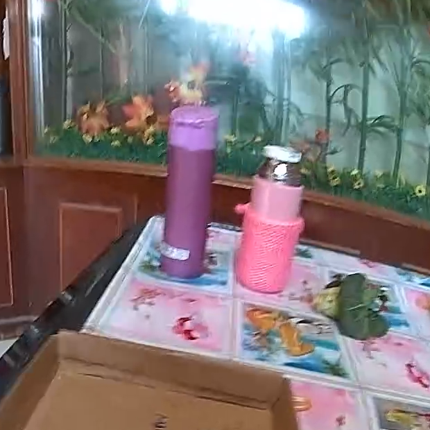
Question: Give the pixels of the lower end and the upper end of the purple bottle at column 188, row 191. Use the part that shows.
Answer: column 179, row 278 and column 192, row 105

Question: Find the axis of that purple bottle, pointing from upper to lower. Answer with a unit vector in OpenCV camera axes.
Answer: x=-0.13, y=0.96, z=0.25

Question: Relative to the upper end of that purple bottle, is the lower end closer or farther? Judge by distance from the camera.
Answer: farther

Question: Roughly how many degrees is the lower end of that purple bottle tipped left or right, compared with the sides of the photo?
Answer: 4 deg left

